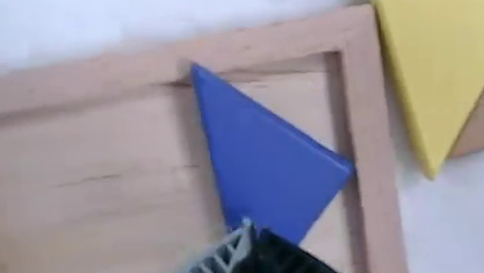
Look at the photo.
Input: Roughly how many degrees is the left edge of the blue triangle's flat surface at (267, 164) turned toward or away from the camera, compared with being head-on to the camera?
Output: 0°
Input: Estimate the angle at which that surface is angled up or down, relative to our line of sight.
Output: 17° down
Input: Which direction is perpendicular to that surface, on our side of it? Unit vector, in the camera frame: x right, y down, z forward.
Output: (-0.04, 0.24, -0.97)
